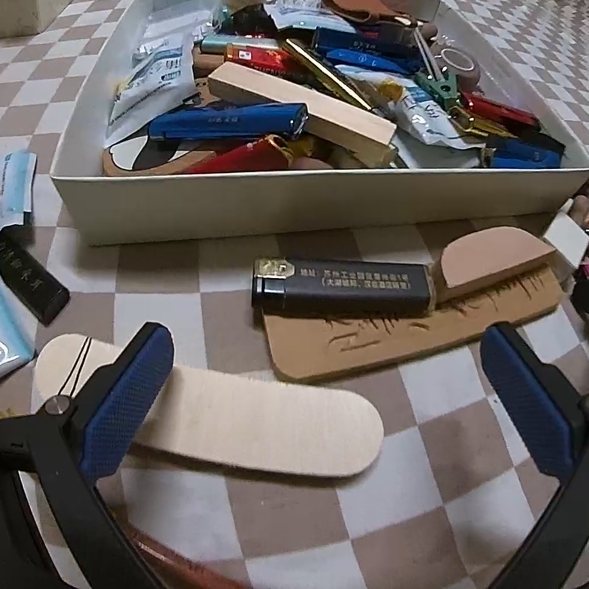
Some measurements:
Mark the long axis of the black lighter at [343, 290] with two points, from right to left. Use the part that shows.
[435, 289] and [251, 288]
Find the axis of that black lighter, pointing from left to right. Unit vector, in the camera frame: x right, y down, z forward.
(1.00, 0.02, 0.10)
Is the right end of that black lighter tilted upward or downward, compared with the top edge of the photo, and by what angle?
0 degrees
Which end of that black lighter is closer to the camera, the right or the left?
Left
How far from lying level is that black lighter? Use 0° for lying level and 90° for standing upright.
0 degrees
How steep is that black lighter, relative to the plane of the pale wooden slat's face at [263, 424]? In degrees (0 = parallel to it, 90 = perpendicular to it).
3 degrees
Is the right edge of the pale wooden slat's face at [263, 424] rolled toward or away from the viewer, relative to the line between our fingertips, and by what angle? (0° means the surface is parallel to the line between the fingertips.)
Away by 11 degrees
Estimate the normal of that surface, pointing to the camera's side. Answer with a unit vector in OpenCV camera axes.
(0.14, -0.44, -0.89)
